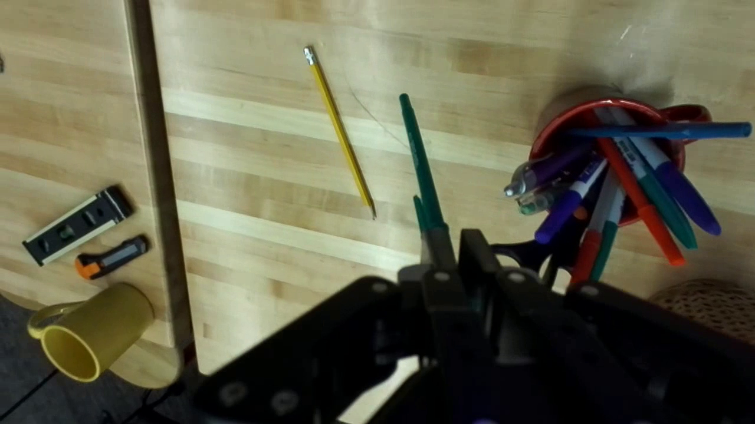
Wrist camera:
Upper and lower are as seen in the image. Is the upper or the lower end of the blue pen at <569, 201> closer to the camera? lower
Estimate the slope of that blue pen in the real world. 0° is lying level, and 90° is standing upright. 54°
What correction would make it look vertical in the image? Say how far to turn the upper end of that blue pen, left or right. turn it 37° left
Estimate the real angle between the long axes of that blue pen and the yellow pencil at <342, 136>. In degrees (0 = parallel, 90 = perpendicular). 78°
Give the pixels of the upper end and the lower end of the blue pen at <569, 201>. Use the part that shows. <603, 157> and <538, 242>
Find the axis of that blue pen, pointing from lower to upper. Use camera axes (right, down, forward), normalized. (0.65, -0.63, 0.42)
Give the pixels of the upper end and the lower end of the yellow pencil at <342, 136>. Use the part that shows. <307, 46> and <374, 218>
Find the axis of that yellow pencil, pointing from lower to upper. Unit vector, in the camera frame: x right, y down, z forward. (-0.34, -0.89, -0.31)
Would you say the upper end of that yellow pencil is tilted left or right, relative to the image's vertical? left
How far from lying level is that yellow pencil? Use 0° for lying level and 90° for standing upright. 0°
